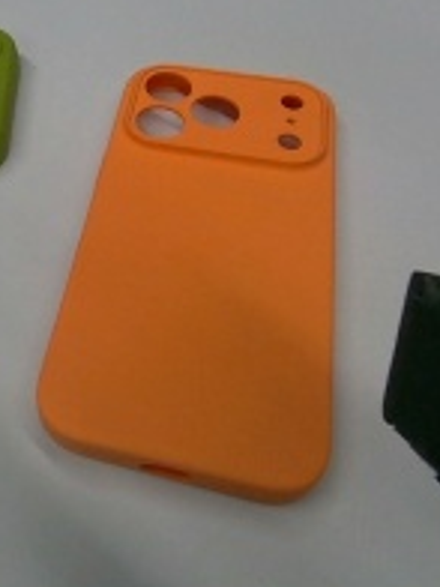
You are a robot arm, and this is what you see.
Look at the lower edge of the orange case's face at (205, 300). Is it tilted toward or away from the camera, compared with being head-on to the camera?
Toward the camera
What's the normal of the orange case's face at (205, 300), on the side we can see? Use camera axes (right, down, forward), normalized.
[0.15, -0.53, -0.83]
